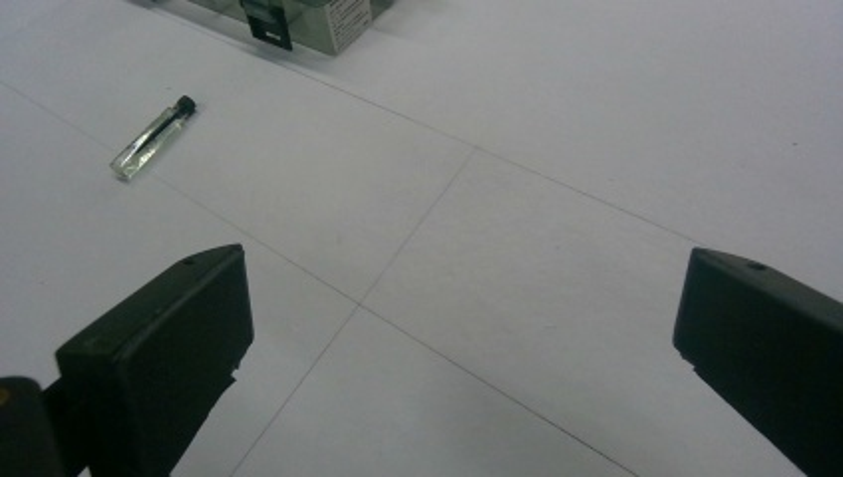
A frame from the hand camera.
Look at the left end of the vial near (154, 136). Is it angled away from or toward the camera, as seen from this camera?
Toward
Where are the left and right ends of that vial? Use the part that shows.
(116, 174) and (191, 99)
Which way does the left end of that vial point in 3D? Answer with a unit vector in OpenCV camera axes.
x=-0.49, y=0.79, z=-0.37
